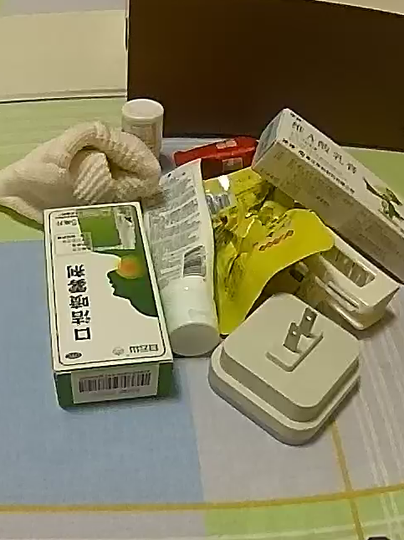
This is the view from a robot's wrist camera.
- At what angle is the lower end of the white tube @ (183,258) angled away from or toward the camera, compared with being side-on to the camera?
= Toward the camera by 51 deg
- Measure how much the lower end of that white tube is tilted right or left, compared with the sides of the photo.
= Right by 4 deg
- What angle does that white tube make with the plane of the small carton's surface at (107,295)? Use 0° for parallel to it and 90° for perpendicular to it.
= 5 deg
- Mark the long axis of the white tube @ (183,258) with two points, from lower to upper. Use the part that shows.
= (190,356) and (176,161)
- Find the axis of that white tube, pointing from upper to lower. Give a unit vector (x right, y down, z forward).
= x=0.07, y=0.66, z=-0.74
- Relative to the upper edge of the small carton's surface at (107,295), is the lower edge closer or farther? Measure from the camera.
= Closer
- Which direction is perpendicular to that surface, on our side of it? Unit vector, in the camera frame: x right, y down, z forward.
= x=0.11, y=-0.69, z=-0.72
